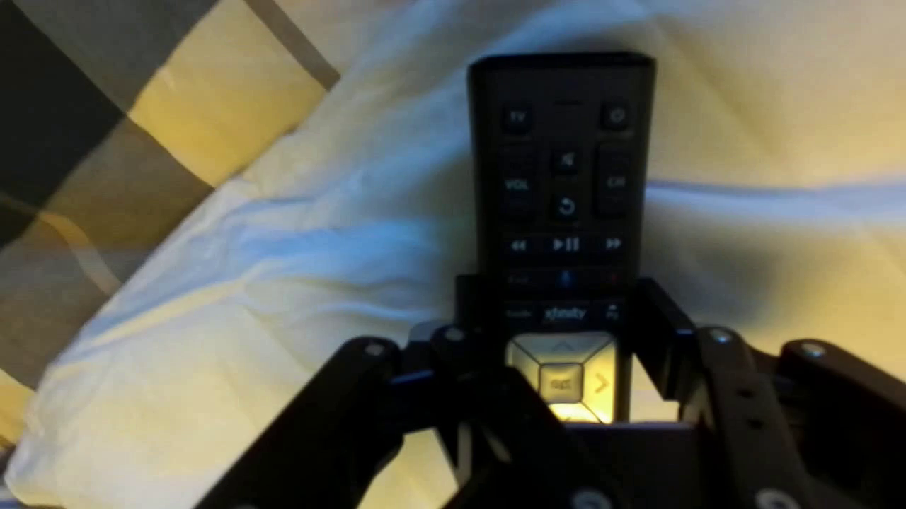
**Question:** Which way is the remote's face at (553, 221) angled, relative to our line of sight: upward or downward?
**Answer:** downward

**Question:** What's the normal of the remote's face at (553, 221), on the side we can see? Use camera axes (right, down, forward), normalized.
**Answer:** [-0.01, 0.23, -0.97]

